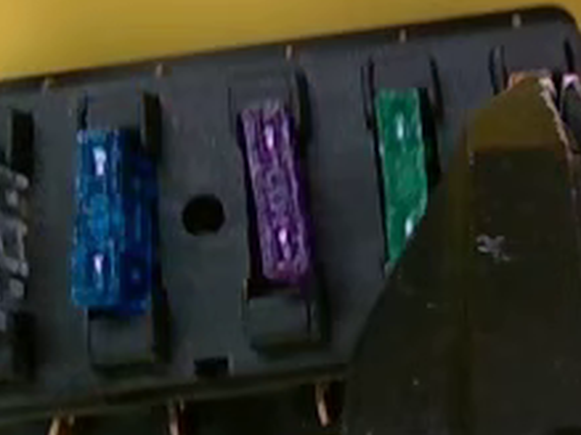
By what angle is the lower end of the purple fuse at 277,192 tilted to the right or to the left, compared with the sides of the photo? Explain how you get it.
Ends: lower 292,283; upper 262,102
Result: 9 deg right.

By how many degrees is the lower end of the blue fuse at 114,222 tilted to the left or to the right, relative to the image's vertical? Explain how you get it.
Ends: lower 108,315; upper 120,130
Result: 4 deg left.

